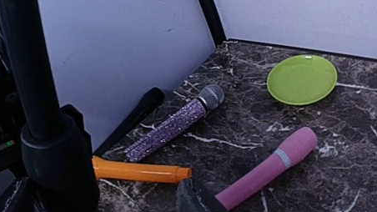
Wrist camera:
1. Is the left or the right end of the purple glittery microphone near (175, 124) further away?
Right
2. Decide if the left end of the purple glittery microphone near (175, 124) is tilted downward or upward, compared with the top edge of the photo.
Down
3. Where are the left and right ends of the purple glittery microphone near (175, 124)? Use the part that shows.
(128, 158) and (221, 89)
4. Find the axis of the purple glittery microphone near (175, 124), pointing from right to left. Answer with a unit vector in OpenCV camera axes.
x=-0.78, y=0.59, z=-0.21
